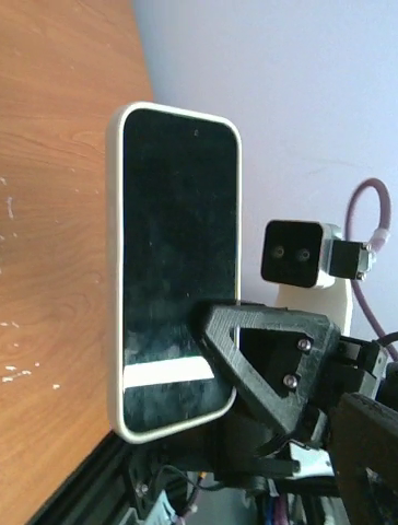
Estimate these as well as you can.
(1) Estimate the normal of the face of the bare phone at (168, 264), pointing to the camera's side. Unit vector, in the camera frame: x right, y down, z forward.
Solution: (0.69, 0.08, -0.71)
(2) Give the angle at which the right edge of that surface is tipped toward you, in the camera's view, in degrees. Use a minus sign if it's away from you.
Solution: -40
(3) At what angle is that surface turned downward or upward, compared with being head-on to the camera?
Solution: Down by 6 degrees.
